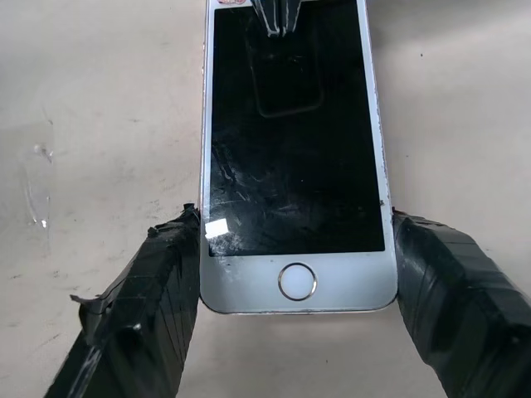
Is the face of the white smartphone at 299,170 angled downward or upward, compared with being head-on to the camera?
Up
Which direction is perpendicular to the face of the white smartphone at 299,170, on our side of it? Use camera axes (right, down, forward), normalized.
[-0.09, -0.24, -0.97]
